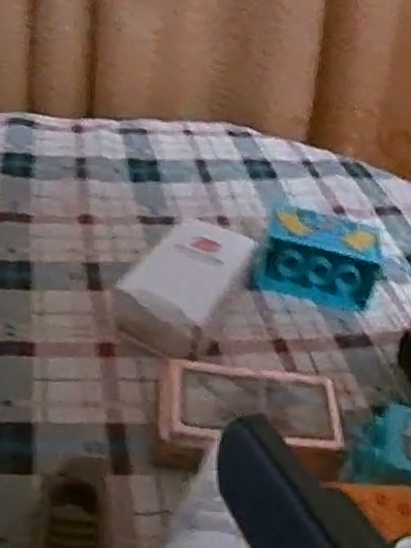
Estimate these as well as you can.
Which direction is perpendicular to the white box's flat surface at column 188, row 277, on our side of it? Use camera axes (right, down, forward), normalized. (0.22, -0.79, -0.57)
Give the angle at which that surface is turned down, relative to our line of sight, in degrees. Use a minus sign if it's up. -53
